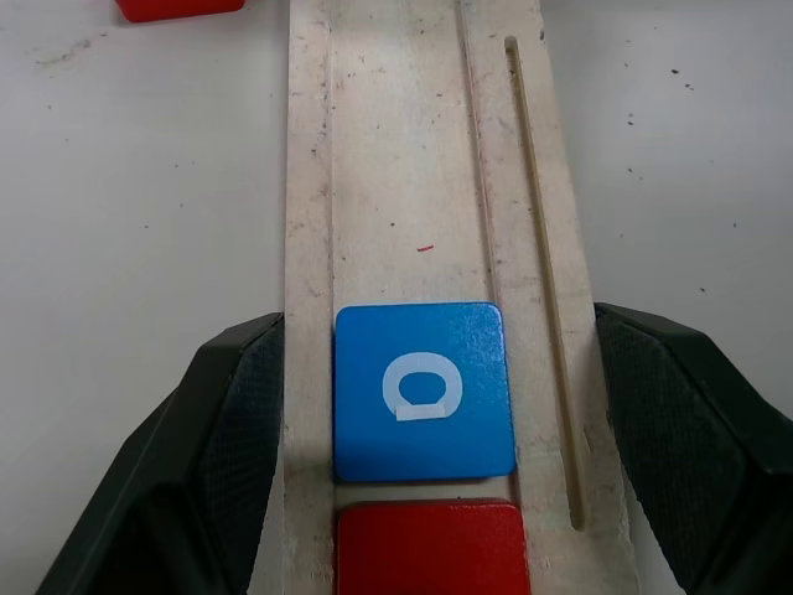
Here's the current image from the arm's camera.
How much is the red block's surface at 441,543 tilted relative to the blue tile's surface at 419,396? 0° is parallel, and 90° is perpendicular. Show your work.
Normal (right, down, forward): x=-0.01, y=-0.40, z=-0.92
Other normal: x=-0.04, y=-0.27, z=-0.96
Result: 8 degrees.

